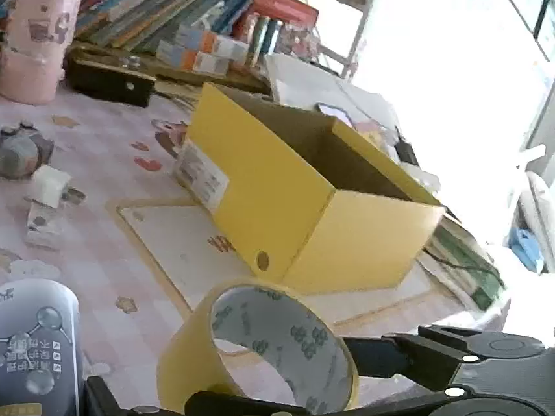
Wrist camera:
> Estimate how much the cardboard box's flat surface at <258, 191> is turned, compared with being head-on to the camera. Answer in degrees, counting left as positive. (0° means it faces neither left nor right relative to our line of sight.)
46
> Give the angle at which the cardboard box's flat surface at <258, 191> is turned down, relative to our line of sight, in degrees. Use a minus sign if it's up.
-6
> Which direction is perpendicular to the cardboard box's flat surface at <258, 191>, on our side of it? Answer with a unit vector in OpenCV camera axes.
[-0.69, -0.06, -0.72]
